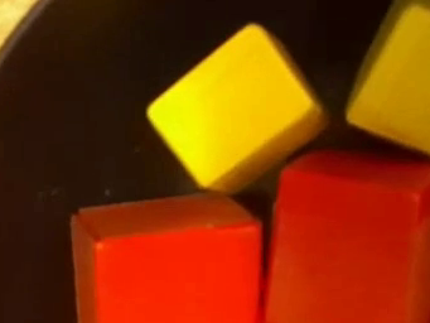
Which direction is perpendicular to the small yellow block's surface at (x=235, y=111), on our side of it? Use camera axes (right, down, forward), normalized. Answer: (-0.08, 0.29, -0.95)
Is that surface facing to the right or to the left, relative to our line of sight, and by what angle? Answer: 4 deg to the left
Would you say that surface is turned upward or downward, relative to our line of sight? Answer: downward
